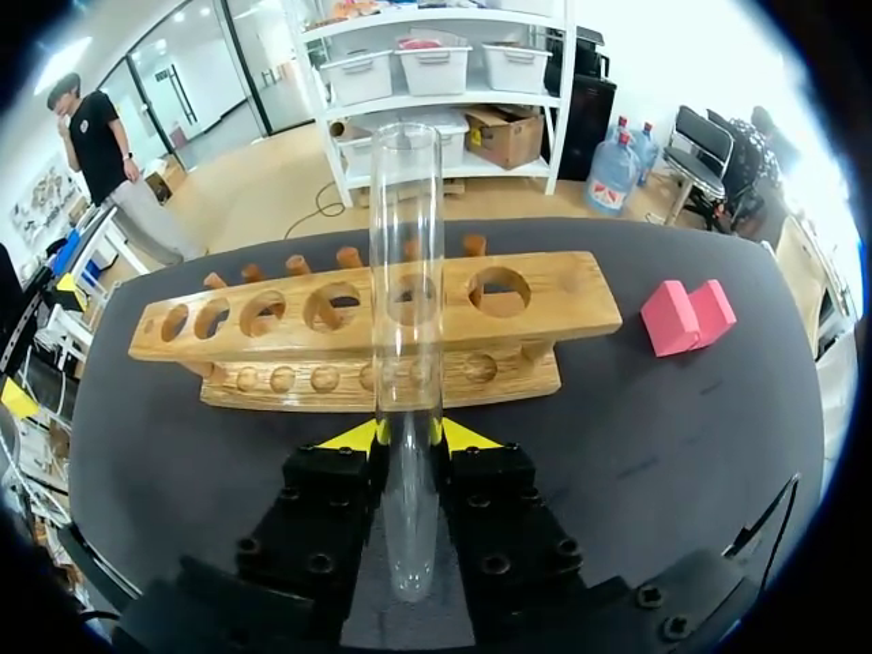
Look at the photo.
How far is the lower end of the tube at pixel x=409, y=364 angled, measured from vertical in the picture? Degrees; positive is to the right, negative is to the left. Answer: 1
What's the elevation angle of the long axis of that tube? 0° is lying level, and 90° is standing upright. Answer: 31°.
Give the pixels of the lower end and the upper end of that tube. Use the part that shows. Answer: x=417, y=601 and x=407, y=123
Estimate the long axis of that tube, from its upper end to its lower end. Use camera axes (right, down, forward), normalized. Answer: (0.02, 1.00, 0.03)
